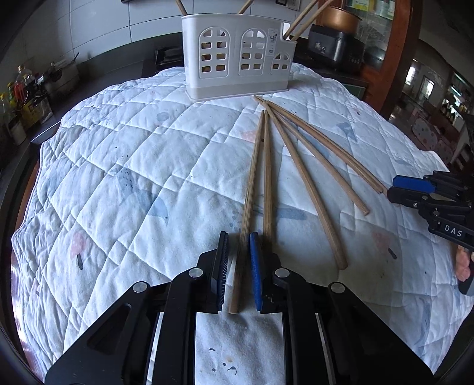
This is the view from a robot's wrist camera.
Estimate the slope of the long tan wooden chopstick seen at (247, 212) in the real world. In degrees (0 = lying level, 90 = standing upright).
0°

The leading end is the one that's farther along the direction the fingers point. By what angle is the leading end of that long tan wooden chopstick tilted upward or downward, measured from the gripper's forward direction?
37° upward

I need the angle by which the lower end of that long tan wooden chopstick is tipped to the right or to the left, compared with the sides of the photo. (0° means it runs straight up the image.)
8° to the left

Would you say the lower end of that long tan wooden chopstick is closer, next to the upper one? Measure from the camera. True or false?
true

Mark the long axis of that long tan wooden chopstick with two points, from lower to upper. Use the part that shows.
(231, 313) and (260, 110)

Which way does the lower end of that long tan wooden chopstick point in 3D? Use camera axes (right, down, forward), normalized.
[-0.15, 0.79, -0.59]

